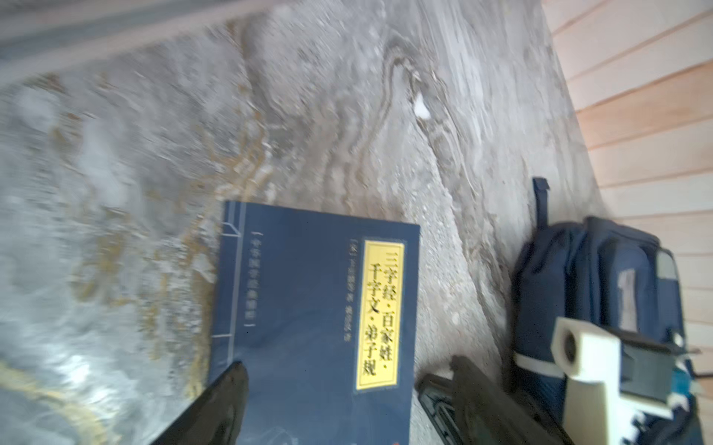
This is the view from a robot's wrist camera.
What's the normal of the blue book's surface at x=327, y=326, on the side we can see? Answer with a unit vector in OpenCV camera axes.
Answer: (0.47, -0.04, -0.88)
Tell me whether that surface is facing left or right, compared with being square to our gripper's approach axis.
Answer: right
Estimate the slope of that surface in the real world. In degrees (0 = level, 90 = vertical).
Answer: 3°
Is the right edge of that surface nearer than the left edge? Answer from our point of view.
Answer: no
